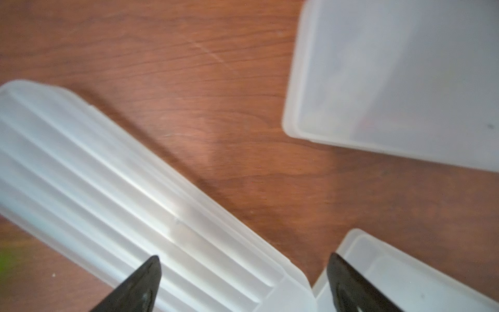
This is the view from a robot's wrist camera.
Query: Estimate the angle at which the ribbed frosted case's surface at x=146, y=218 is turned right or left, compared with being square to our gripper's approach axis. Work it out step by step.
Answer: Normal (right, down, forward): [0.00, 0.16, -0.99]
Fingers: [-0.02, -0.43, 0.90]
Result: Left by 1°
